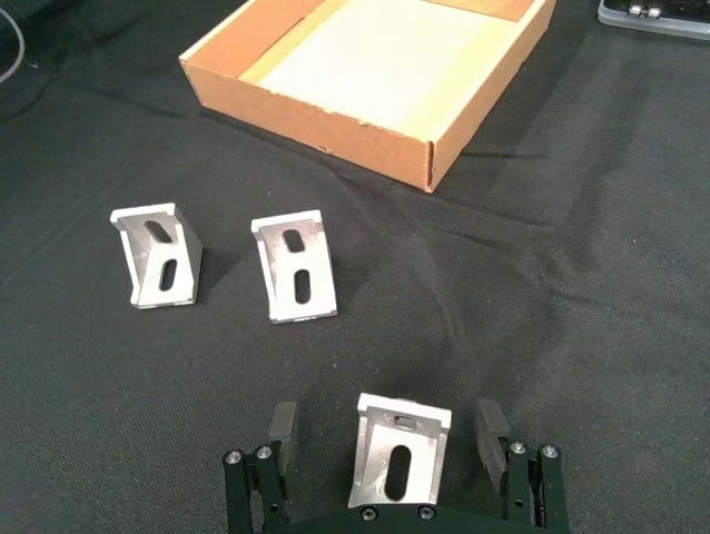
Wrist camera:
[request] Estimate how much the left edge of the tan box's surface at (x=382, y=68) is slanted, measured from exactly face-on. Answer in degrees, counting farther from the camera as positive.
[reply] 5
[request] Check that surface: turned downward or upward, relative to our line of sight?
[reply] Upward
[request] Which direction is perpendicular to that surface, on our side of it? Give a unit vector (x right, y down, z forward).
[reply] x=-0.09, y=-0.52, z=-0.85
